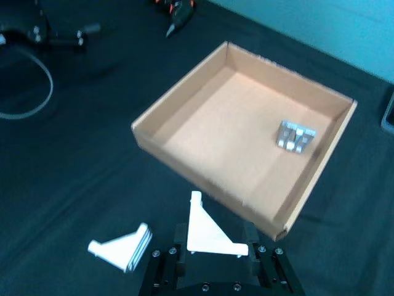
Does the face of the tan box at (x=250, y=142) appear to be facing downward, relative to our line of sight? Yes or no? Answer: no
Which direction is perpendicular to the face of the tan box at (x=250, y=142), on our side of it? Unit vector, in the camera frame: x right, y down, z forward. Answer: x=0.02, y=-0.52, z=-0.85
